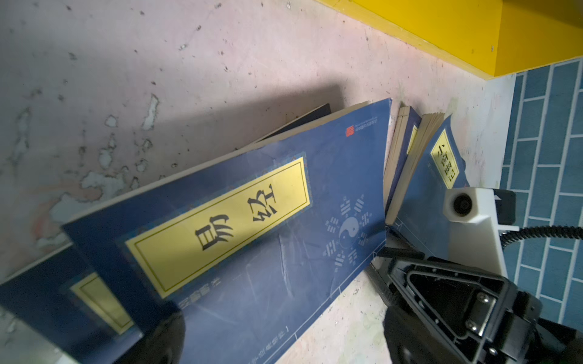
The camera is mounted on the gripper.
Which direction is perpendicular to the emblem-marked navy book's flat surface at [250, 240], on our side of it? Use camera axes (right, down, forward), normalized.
x=0.61, y=0.17, z=-0.77

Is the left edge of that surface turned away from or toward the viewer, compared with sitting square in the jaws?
toward

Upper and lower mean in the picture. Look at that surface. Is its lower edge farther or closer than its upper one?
farther

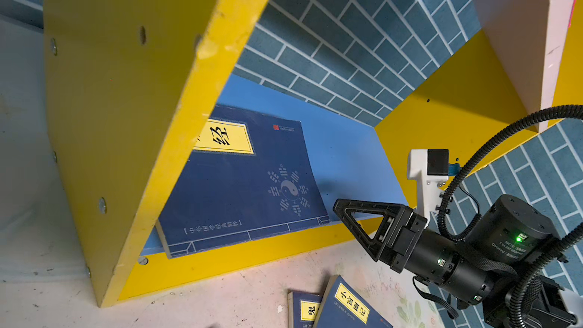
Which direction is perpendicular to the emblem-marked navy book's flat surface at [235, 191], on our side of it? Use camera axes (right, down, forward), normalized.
x=0.61, y=-0.46, z=-0.65

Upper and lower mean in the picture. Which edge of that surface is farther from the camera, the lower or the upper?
upper

